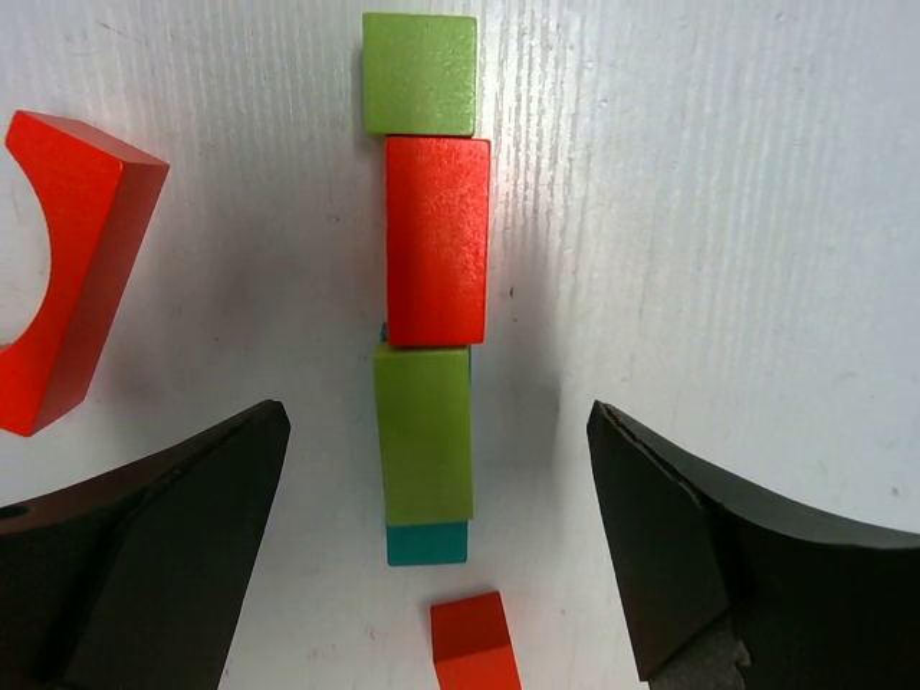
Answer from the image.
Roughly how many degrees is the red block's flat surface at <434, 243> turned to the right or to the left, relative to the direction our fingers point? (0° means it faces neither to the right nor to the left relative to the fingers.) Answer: 7° right.
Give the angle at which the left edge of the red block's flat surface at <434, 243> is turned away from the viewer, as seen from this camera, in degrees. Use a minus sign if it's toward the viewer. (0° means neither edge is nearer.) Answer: -3
